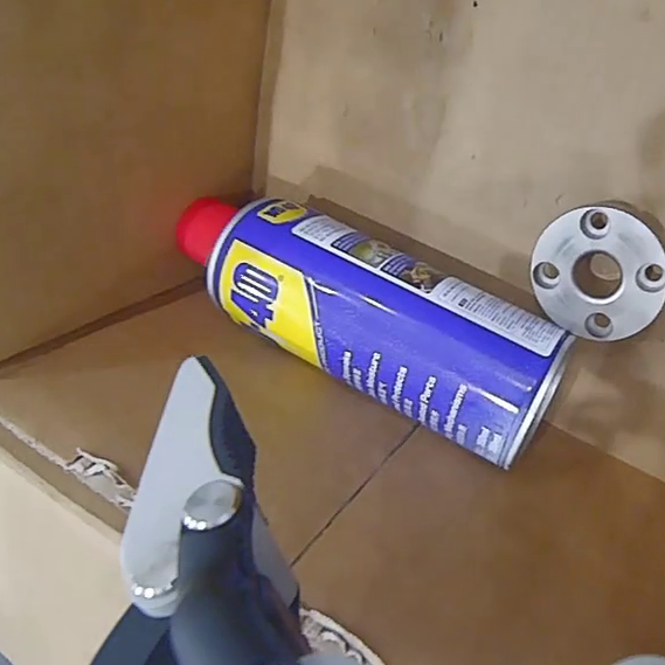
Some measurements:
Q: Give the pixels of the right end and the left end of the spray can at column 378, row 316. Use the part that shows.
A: column 545, row 410 and column 186, row 208
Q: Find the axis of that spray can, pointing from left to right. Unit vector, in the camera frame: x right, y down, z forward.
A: x=0.77, y=0.47, z=-0.43
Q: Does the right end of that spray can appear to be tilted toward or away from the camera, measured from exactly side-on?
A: toward
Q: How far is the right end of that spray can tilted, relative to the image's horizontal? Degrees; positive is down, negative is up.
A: 29
